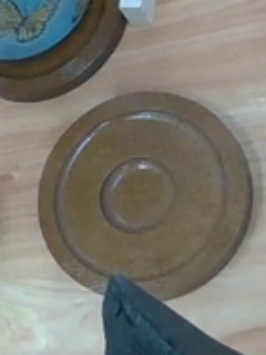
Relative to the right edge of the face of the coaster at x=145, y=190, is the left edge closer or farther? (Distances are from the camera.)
farther
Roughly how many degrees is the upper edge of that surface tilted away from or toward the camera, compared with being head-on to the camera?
14 deg away from the camera
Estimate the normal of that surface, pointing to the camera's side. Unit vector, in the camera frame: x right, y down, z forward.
x=-0.32, y=-0.25, z=-0.91
